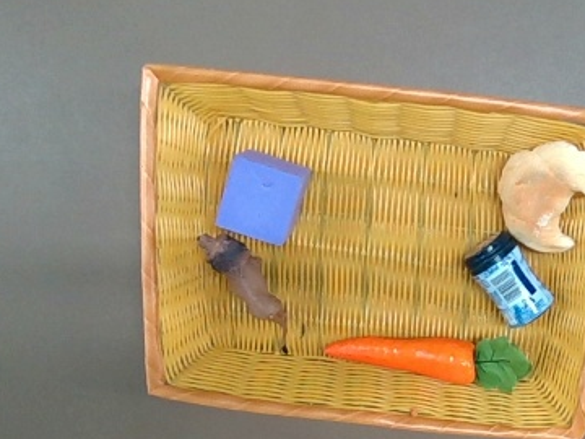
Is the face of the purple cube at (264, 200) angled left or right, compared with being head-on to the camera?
Left
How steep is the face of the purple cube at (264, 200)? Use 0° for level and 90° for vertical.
2 degrees
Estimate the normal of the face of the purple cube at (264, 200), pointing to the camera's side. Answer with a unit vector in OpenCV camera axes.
x=-0.24, y=0.06, z=-0.97
